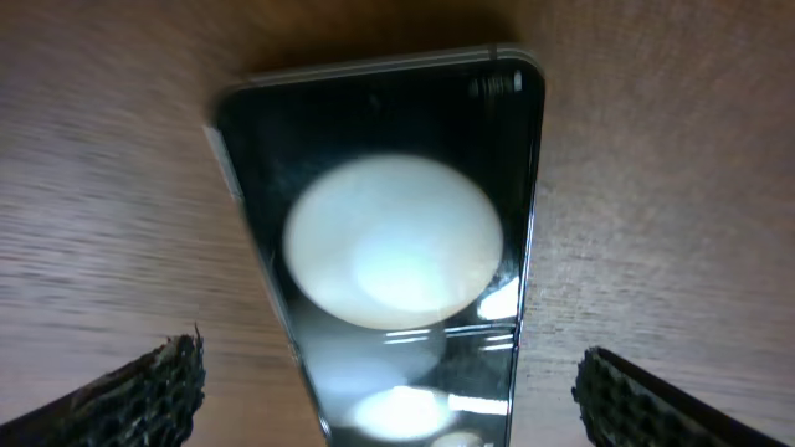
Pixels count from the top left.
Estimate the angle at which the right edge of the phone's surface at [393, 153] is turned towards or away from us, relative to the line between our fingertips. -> 2 deg away from us
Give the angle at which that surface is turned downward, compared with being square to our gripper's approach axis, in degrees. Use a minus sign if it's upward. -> 7
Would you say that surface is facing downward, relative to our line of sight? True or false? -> true
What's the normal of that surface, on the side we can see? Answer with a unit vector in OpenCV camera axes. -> [0.02, 0.54, -0.84]
